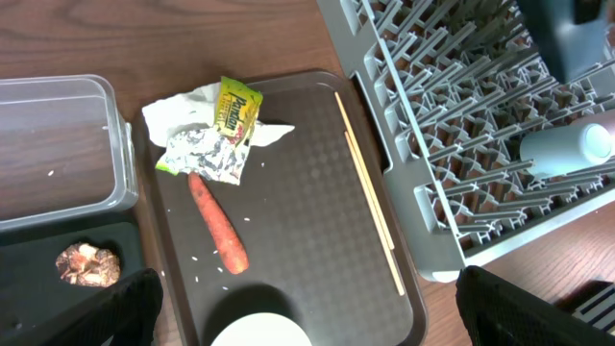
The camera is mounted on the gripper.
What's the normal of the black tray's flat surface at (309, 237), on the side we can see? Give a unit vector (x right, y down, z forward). (0.23, -0.20, -0.95)
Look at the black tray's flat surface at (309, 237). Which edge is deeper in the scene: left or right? Right
